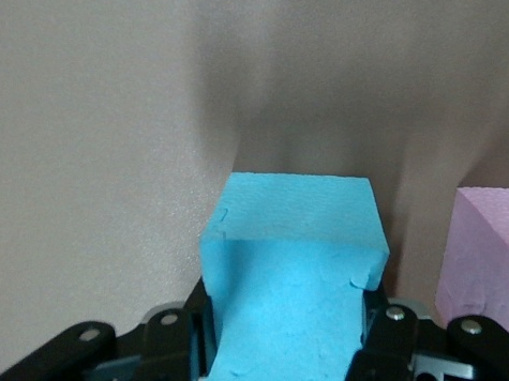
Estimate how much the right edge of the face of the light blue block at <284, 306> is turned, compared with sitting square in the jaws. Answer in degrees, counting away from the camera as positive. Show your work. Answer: Normal (right, down, forward): x=-0.13, y=0.34, z=-0.93
Line between the fingertips: x=0.99, y=0.00, z=-0.15
Result: 1
